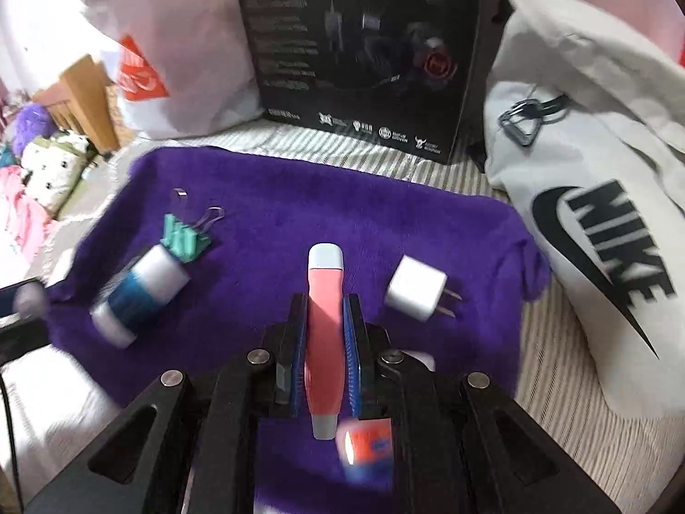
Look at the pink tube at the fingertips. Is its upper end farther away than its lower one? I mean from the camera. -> Yes
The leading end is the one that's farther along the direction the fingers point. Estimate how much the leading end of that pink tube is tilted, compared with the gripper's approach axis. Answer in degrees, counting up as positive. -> 44
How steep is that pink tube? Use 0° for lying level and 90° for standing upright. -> 4 degrees
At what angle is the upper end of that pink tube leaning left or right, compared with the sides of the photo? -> Right by 1 degree
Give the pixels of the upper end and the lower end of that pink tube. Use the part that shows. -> (327, 243) and (324, 439)
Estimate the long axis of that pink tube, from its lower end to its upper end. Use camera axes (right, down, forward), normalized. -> [-0.01, -0.90, 0.44]
